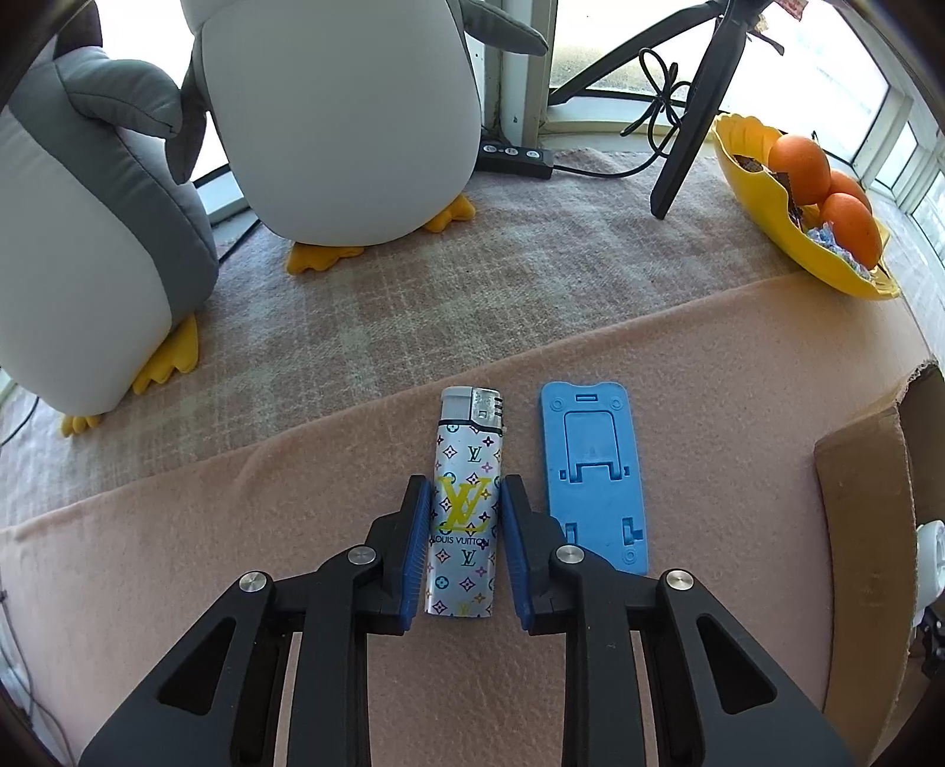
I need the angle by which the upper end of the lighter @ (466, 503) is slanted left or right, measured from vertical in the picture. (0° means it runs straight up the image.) right by 2 degrees
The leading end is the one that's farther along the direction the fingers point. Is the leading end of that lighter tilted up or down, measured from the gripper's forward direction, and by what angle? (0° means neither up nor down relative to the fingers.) up by 57 degrees
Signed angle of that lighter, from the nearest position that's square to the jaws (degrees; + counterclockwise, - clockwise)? -2
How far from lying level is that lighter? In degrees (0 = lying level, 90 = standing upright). 5 degrees
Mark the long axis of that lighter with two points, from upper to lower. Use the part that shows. (470, 387) and (462, 618)
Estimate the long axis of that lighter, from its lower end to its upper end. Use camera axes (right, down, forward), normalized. (0.03, -0.94, 0.33)
